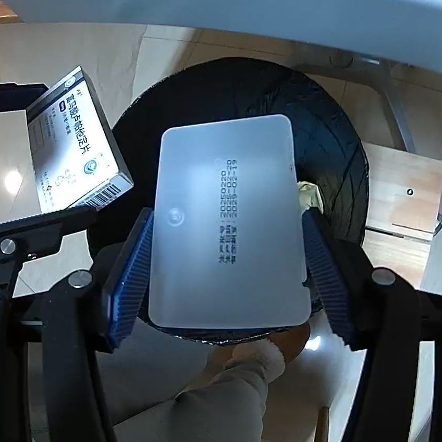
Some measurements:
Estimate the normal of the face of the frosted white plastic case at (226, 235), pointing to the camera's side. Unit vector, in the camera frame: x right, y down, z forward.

(-0.25, -0.30, -0.92)

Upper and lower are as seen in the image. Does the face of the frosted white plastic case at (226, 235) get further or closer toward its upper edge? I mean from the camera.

further

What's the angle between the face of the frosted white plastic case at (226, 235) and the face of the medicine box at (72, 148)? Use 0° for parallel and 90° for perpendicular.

3 deg

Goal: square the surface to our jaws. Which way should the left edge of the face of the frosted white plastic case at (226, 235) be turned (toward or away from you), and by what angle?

turn it toward me by 13 deg

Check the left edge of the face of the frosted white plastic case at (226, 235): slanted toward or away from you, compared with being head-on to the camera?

away

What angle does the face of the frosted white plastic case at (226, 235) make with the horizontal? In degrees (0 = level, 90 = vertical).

9 deg

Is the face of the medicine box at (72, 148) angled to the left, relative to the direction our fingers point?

yep

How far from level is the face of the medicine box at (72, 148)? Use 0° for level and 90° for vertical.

7 deg

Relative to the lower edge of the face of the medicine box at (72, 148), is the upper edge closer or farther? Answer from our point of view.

farther

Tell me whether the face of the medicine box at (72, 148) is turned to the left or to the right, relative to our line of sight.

left

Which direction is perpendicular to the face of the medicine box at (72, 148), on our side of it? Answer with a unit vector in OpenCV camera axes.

(-0.25, -0.25, -0.94)

